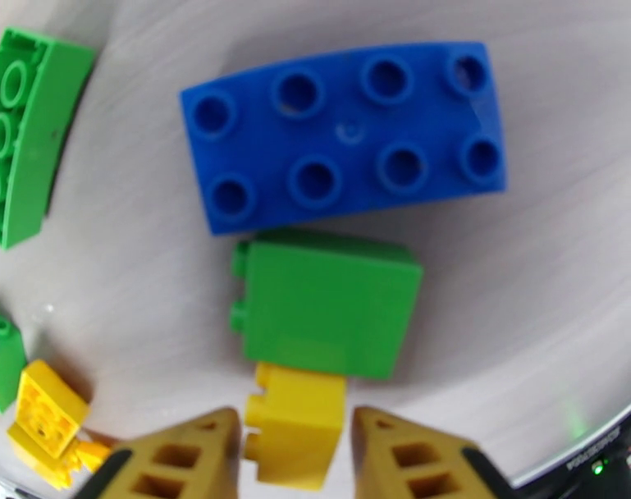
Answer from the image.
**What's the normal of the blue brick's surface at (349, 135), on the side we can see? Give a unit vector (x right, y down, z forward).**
x=-0.10, y=0.32, z=-0.94

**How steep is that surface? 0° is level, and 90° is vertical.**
3°

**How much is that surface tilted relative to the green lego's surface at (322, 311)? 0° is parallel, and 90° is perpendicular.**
2°

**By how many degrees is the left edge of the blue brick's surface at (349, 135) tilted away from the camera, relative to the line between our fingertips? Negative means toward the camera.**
9

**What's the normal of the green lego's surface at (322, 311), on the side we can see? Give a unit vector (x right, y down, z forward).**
x=-0.06, y=0.32, z=-0.95

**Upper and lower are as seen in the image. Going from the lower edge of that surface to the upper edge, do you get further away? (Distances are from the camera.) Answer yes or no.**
No

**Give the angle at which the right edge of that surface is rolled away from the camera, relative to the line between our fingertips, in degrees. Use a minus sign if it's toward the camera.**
-6

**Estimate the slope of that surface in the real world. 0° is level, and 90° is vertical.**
1°

